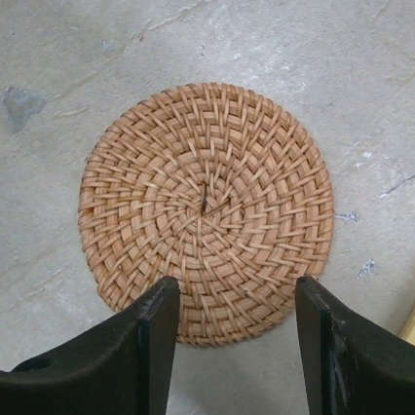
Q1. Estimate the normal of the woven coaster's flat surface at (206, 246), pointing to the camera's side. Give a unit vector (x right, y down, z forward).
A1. x=-0.09, y=-0.10, z=-0.99

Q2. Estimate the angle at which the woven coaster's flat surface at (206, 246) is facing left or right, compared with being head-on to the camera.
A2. Left by 6 degrees

